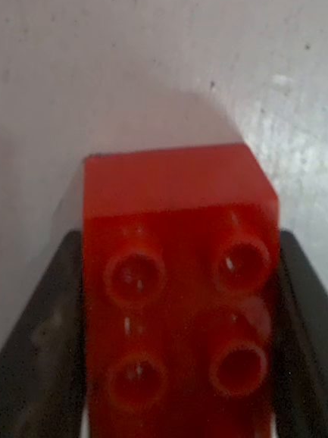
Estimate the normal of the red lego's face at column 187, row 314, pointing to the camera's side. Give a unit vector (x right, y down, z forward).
(0.12, 0.44, -0.89)
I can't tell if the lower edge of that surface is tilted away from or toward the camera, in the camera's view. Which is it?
away
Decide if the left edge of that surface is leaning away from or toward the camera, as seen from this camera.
toward
